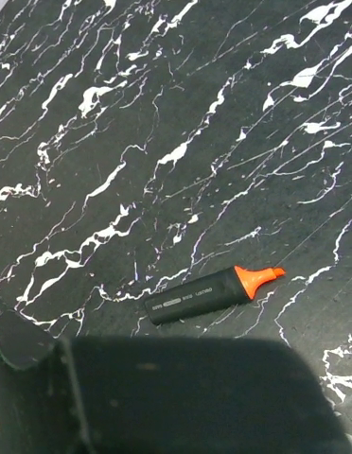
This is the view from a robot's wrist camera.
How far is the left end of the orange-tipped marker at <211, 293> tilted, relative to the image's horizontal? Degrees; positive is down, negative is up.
17
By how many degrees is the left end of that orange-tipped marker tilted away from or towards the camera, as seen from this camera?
7 degrees away
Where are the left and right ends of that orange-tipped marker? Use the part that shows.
<147, 313> and <284, 270>
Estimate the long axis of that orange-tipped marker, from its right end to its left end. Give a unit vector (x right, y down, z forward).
x=-0.90, y=0.42, z=0.12
